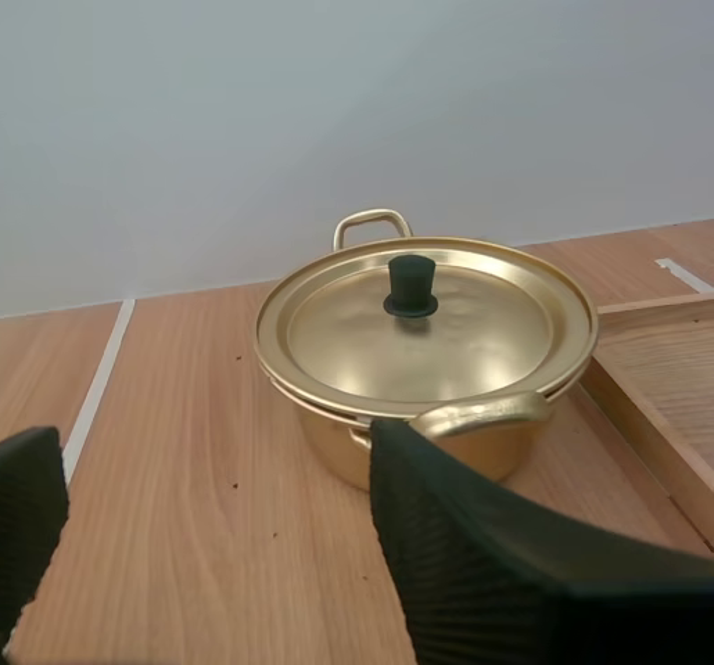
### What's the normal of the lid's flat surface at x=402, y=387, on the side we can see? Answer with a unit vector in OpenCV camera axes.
x=-0.09, y=-0.82, z=-0.56

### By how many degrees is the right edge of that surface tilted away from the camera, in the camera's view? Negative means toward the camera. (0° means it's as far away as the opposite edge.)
-3

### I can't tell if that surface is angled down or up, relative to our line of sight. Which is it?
Up

